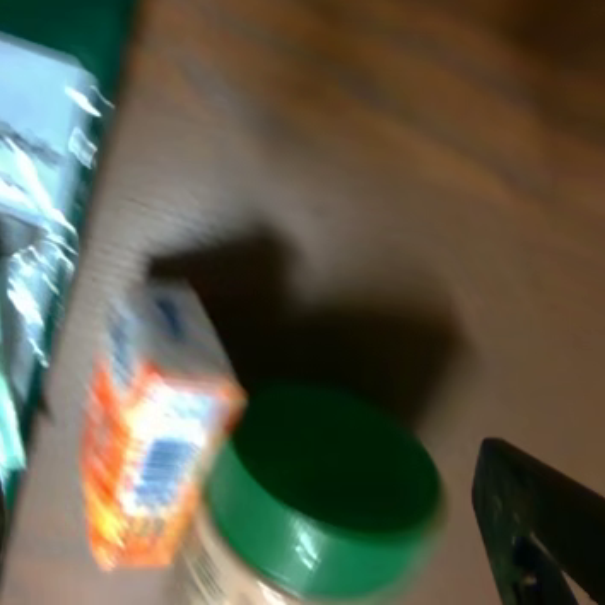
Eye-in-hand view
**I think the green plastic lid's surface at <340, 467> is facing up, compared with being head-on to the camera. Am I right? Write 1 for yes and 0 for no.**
1

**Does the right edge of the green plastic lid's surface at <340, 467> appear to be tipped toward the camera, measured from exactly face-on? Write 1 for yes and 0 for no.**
0

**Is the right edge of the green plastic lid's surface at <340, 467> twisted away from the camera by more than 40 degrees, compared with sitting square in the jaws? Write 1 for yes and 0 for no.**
0

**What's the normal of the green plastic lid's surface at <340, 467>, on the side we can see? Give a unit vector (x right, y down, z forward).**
(0.34, -0.83, -0.45)

